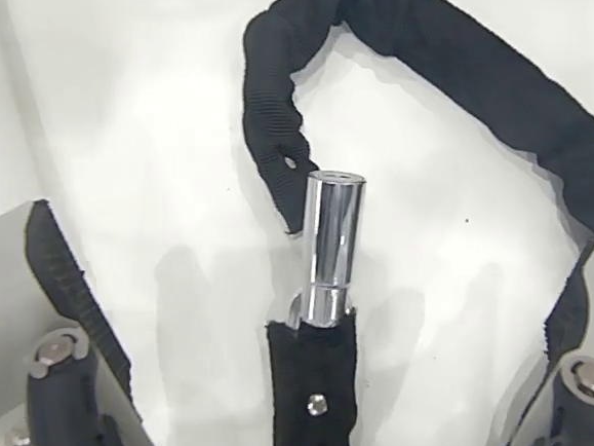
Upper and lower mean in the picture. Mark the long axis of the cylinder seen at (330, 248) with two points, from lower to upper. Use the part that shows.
(323, 327) and (337, 171)
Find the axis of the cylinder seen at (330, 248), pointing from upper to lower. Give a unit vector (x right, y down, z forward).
(-0.07, 0.97, 0.22)
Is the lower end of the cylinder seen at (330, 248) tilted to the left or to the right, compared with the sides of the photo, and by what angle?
5 degrees left
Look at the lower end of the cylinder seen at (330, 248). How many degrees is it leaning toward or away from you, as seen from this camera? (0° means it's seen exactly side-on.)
16 degrees away
